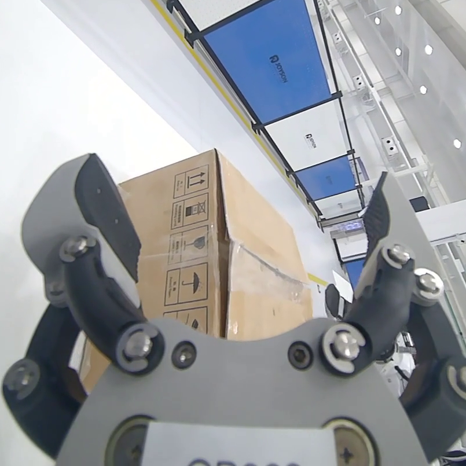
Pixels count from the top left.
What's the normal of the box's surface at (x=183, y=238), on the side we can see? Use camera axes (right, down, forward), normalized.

[-0.47, -0.29, -0.84]

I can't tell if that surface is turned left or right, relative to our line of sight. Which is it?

left

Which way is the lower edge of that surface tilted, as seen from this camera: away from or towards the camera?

towards

